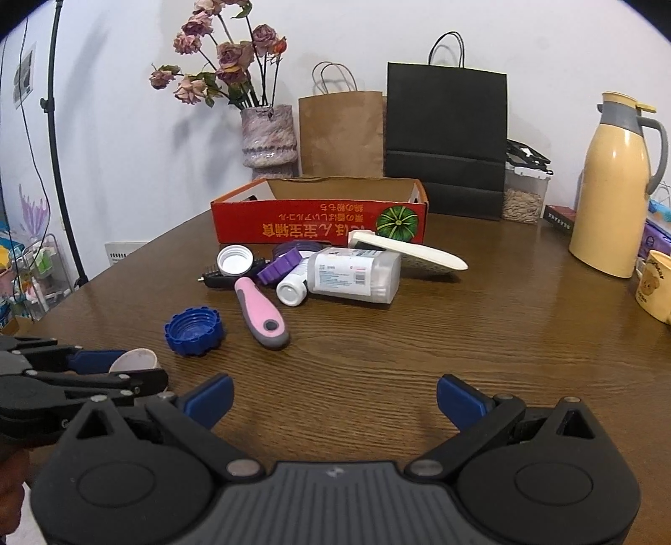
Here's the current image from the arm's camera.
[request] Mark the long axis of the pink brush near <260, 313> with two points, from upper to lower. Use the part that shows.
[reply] <240, 278> and <281, 349>
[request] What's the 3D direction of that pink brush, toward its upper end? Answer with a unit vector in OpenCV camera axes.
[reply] (-0.49, -0.44, 0.75)
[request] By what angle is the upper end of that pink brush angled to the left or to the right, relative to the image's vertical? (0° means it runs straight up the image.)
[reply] Left by 30 deg.
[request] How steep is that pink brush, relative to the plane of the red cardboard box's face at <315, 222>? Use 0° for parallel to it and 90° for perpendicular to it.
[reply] 50 deg.
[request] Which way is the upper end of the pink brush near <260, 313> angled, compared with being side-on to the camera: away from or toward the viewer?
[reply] Away.
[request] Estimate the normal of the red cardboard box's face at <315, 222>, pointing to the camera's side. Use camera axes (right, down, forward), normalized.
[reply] (-0.18, 0.49, -0.86)
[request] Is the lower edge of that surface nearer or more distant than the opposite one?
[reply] More distant.
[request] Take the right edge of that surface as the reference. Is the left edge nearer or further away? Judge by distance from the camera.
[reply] Further away.
